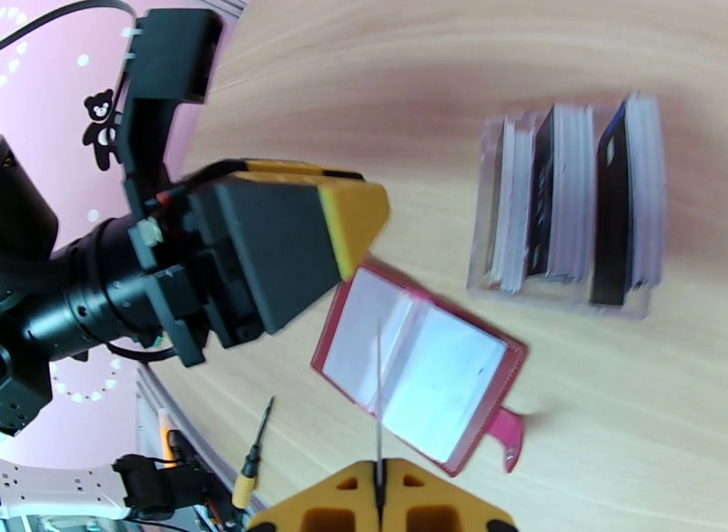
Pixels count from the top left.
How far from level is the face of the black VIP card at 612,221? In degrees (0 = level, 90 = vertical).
56 degrees
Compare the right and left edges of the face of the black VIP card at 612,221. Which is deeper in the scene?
the left edge
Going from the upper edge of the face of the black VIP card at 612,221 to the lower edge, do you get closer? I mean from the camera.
yes
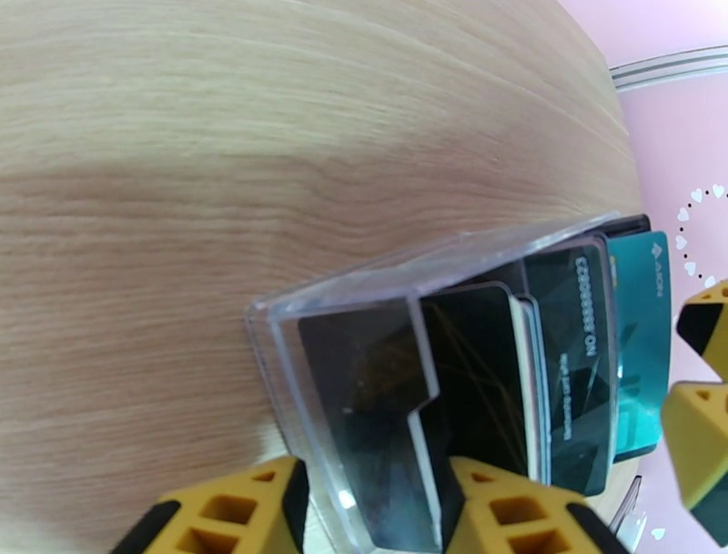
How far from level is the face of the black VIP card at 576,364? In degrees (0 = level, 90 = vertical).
52 degrees
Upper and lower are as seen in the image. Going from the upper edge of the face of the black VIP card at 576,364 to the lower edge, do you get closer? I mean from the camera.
no
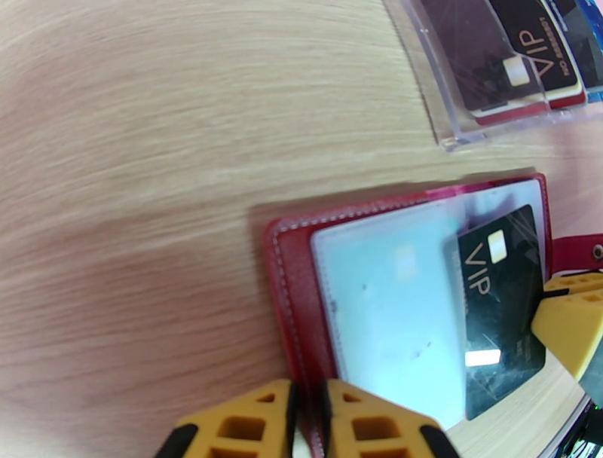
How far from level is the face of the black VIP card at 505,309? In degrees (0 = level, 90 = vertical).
11 degrees
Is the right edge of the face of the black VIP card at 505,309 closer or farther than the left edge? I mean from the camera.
farther
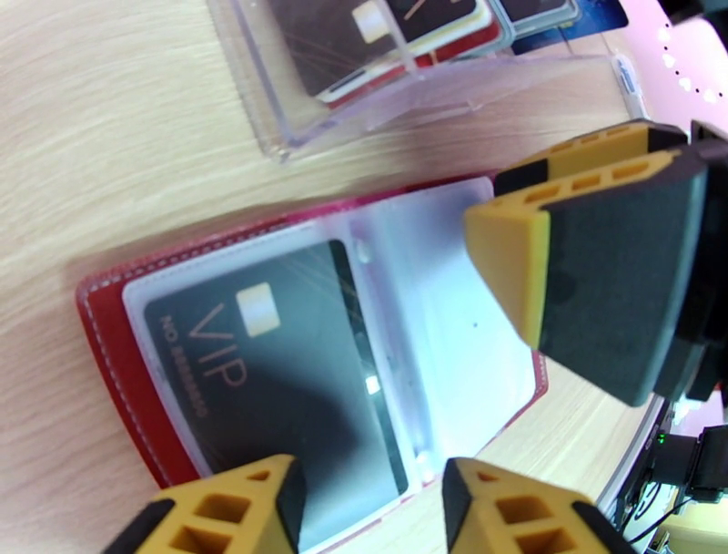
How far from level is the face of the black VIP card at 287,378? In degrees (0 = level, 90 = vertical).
1 degree
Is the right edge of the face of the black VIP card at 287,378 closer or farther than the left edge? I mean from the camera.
farther
